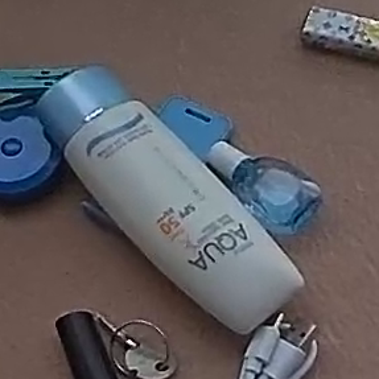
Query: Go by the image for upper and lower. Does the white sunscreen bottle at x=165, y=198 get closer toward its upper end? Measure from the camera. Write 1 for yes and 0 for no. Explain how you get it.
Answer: Ends: upper x=60, y=78; lower x=276, y=313
Axis, lower to upper (right, down, forward): x=-0.63, y=-0.68, z=0.37
Result: 0
